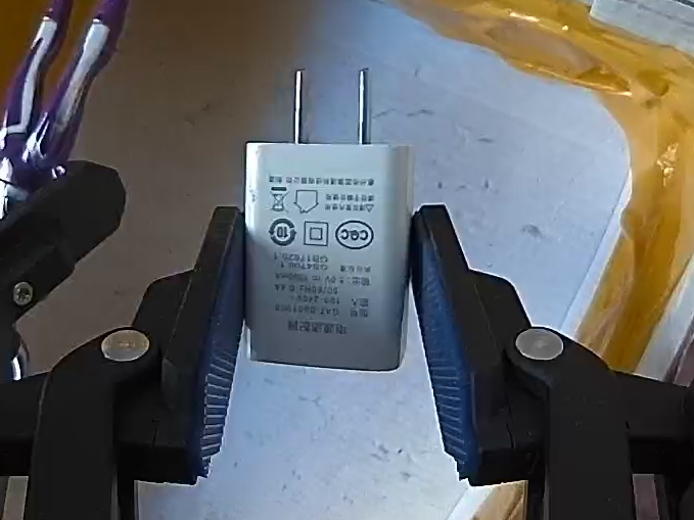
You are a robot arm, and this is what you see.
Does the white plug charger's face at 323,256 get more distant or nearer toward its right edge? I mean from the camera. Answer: nearer
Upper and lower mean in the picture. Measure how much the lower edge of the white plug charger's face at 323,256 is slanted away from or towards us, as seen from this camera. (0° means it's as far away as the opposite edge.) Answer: 10° away
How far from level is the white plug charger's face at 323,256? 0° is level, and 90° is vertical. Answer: 10°
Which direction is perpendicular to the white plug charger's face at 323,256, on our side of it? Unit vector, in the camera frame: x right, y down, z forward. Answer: x=-0.12, y=0.18, z=-0.98
